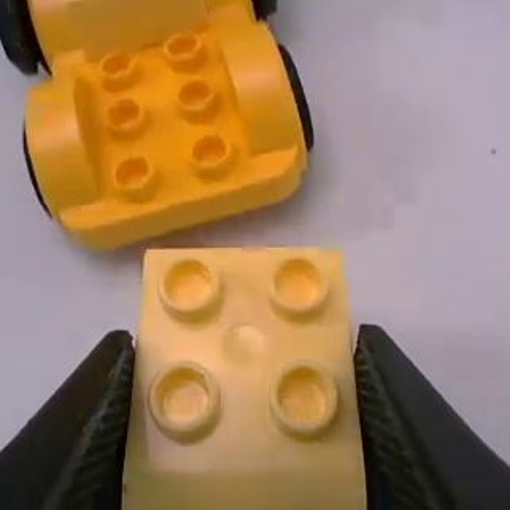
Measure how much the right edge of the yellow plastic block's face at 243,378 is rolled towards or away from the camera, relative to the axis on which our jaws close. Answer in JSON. {"direction": "towards", "degrees": 1}
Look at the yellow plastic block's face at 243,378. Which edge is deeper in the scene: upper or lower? The upper edge
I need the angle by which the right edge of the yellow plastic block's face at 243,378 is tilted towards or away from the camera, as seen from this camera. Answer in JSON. {"direction": "towards", "degrees": 2}
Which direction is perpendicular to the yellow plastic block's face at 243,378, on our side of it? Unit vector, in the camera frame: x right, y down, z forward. x=-0.01, y=-0.42, z=-0.91
